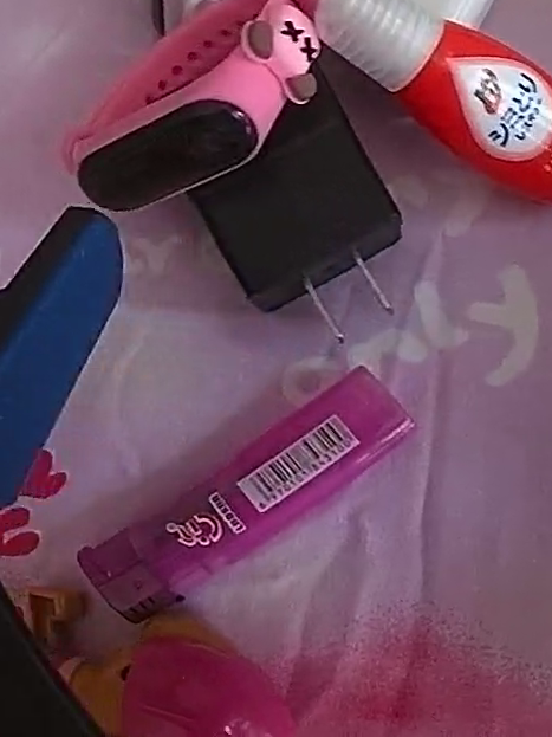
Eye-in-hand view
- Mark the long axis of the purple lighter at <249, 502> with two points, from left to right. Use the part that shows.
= <105, 601> and <388, 391>
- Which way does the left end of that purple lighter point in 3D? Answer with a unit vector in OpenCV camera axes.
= (-0.77, 0.64, 0.01)
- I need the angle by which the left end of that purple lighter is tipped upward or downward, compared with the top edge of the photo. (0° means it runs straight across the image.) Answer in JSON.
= {"direction": "down", "degrees": 37}
